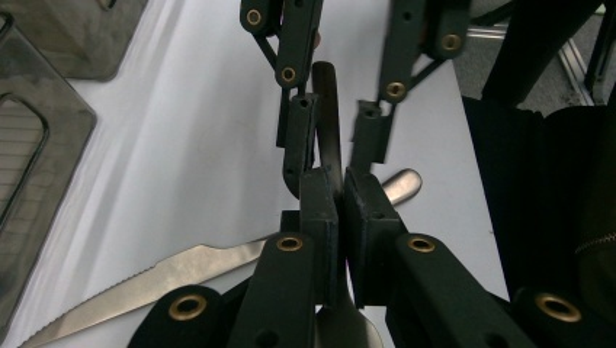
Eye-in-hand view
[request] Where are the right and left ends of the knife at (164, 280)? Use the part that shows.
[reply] (264, 239) and (20, 339)
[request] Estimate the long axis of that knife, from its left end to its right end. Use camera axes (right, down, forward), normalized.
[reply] (0.91, -0.34, 0.21)
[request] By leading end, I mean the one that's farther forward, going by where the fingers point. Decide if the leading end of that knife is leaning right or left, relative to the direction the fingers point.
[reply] Right.
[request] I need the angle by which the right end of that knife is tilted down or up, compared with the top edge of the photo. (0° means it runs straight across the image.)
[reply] 22 deg up.
